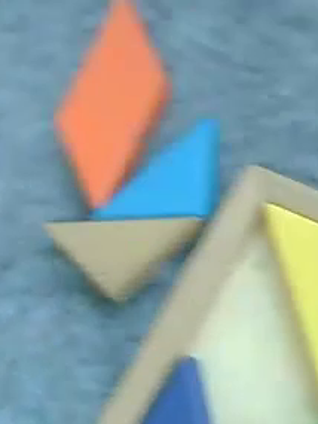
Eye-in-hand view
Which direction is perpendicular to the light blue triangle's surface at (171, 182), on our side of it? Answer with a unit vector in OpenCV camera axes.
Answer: [-0.39, -0.40, -0.83]
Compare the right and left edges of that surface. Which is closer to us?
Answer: Right.
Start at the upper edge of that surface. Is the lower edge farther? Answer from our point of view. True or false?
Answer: False.
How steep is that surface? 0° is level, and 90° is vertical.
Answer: 1 degree.
